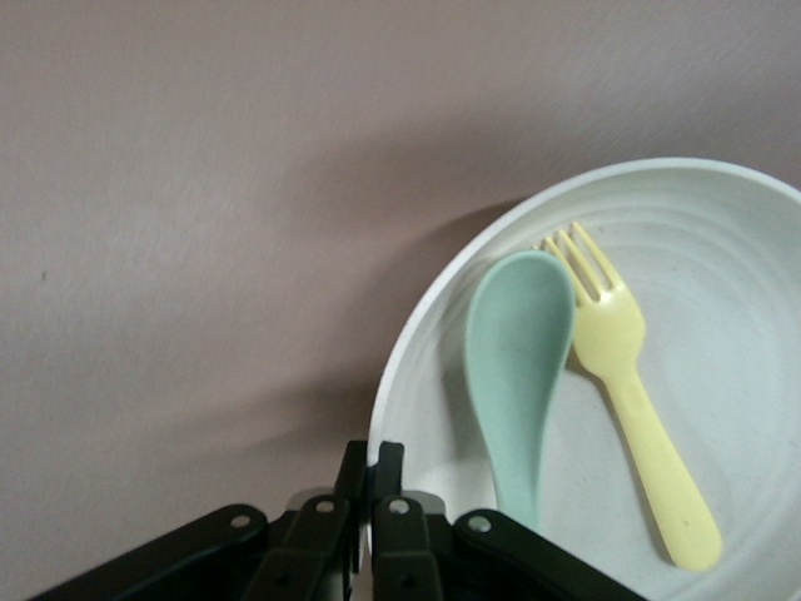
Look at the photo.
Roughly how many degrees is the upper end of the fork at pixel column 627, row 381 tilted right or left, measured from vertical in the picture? left by 20°
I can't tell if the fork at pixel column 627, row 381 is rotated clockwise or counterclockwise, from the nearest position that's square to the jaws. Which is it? counterclockwise
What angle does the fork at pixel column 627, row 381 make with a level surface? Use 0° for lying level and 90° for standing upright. 2°
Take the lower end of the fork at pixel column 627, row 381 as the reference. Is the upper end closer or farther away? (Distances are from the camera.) closer
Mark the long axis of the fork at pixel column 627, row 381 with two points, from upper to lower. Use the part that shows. column 570, row 224 and column 694, row 570
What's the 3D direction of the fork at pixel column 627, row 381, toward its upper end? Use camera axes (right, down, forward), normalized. [-0.42, -0.88, -0.23]
